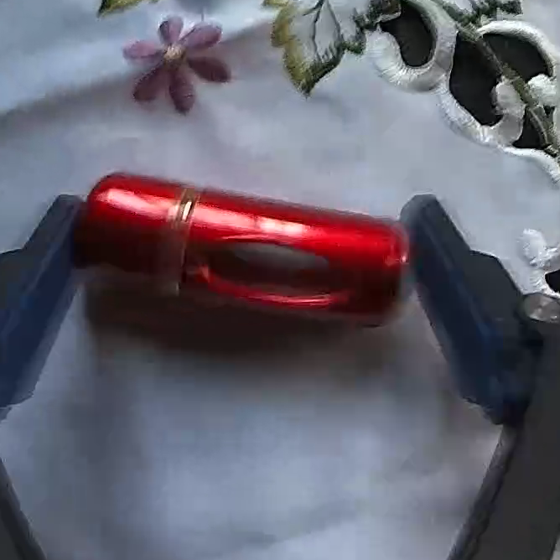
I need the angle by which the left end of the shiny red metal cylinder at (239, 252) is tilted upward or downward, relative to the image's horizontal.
Up by 13°.
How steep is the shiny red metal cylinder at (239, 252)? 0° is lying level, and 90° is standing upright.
2°.
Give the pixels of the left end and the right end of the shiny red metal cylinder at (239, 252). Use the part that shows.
(77, 208) and (404, 284)
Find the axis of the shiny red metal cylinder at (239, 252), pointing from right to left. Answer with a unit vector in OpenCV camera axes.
(-0.98, -0.22, -0.04)
